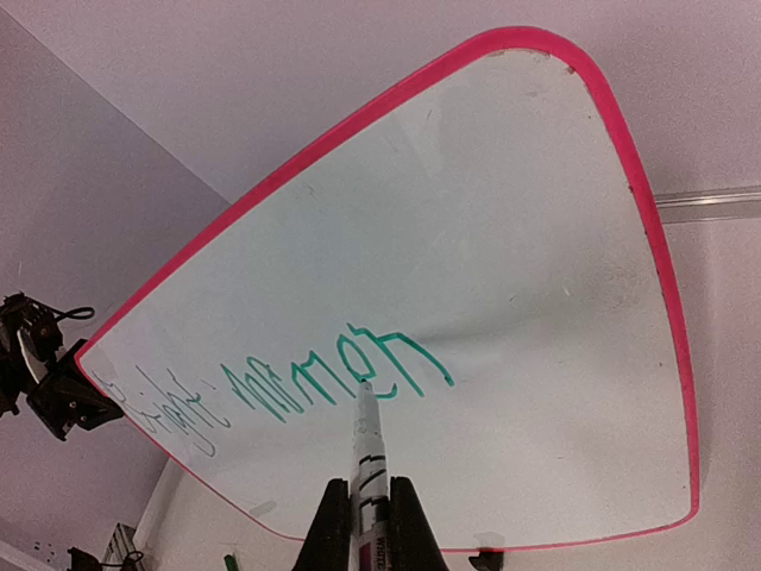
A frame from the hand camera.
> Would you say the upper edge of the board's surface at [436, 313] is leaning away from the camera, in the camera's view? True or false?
false
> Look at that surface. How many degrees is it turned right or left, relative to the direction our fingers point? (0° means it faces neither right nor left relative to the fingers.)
18° left
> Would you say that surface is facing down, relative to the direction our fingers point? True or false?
true
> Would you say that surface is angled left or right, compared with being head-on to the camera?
left
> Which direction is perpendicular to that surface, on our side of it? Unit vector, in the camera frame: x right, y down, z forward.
(-0.28, 0.57, -0.77)
